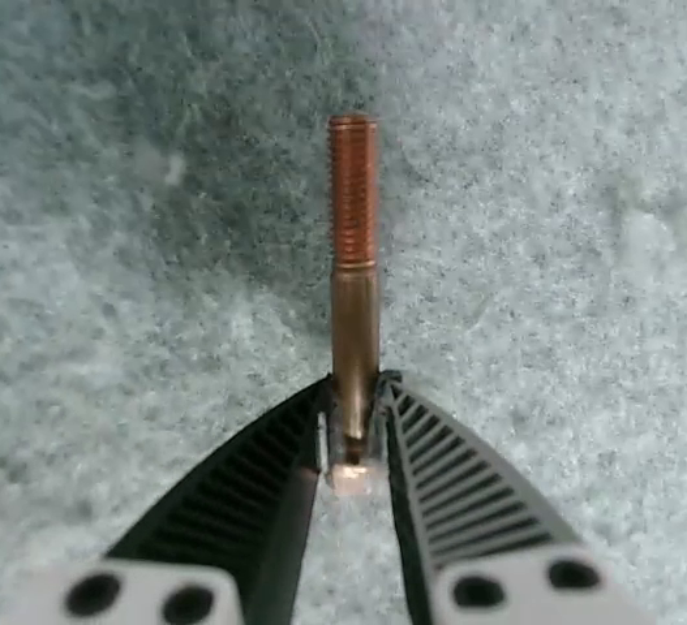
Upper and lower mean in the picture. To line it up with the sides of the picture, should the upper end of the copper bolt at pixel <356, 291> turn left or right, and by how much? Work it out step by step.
Ends: upper <354, 115>; lower <357, 462>
Result: turn it 1 degree right

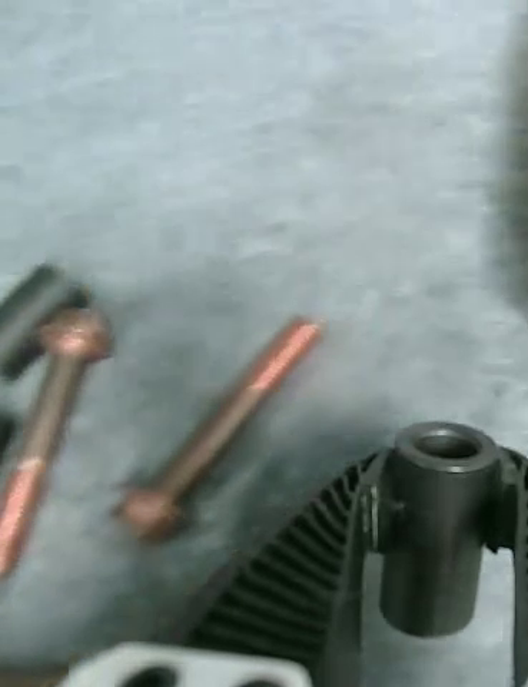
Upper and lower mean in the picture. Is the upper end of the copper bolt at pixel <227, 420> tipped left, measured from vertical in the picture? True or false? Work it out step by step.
Ends: upper <309, 319>; lower <134, 533>
Result: false

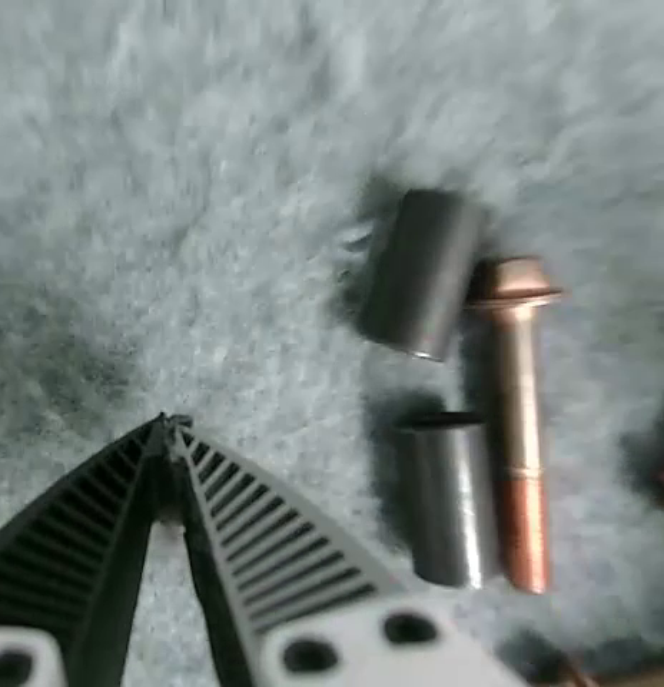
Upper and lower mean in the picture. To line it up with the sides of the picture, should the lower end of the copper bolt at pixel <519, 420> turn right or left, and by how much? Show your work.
Ends: lower <527, 592>; upper <512, 258>
Result: turn it 3 degrees left

